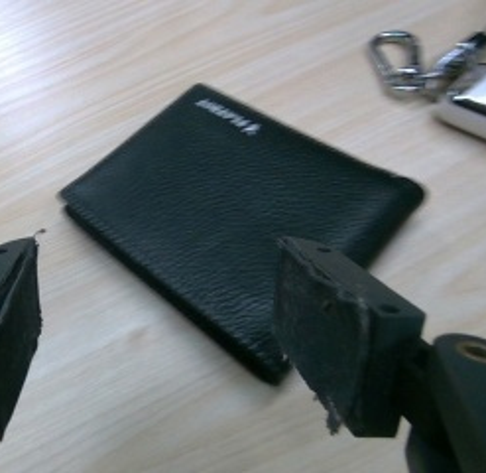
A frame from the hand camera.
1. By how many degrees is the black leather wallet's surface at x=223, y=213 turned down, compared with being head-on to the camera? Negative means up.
-30
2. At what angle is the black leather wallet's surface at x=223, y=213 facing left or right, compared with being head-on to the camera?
right by 4 degrees
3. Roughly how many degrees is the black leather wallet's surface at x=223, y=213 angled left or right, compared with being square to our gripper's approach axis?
left by 11 degrees
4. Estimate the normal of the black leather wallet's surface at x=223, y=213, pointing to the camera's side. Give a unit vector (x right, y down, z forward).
(0.11, -0.45, -0.89)
